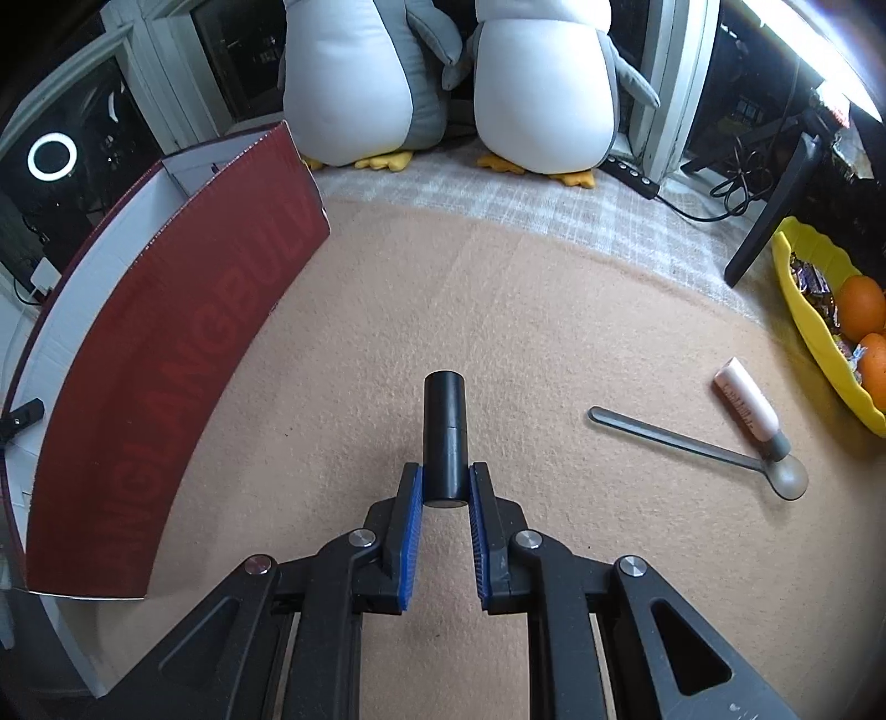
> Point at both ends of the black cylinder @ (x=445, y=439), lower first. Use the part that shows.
(x=445, y=507) and (x=445, y=370)
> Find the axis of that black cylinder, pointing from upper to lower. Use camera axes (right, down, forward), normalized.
(-0.01, 0.80, -0.60)
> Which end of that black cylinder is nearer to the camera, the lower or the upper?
the lower end
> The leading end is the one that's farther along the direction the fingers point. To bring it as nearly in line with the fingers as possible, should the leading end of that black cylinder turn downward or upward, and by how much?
turn it downward by 42 deg
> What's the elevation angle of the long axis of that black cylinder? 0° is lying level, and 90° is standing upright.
8 deg
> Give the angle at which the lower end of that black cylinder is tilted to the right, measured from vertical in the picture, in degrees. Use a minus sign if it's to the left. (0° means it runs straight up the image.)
0
